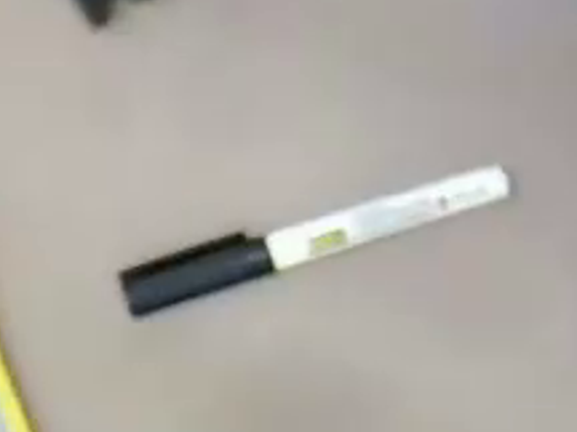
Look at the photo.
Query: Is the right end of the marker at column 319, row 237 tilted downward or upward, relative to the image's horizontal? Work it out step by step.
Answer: Ends: right column 510, row 184; left column 126, row 296
Result: up
